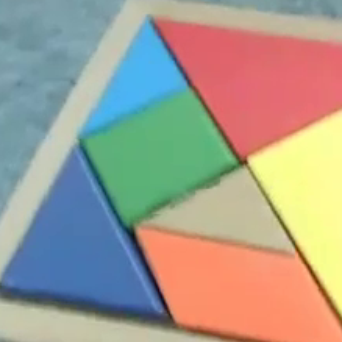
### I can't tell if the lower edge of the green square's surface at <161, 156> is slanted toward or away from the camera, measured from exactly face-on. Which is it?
toward

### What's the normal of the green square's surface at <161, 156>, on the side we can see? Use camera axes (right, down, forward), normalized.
(-0.40, -0.57, -0.72)

